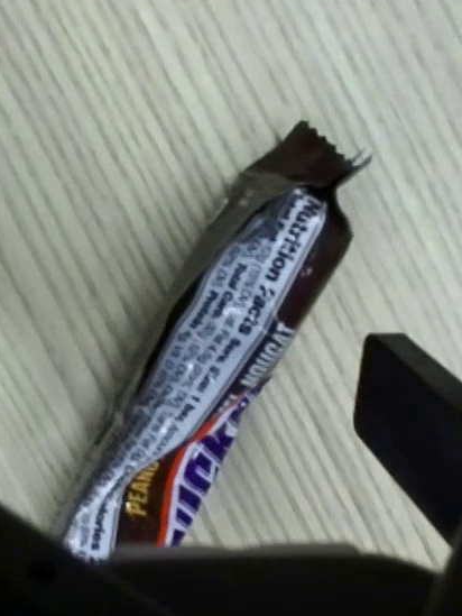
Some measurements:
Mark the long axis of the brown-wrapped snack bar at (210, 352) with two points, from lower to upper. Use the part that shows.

(101, 568) and (323, 130)

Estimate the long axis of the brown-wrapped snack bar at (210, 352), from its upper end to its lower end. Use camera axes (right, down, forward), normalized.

x=-0.44, y=0.90, z=0.08

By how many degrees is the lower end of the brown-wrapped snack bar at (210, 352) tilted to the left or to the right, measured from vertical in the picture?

27° left

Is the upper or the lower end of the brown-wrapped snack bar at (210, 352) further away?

lower

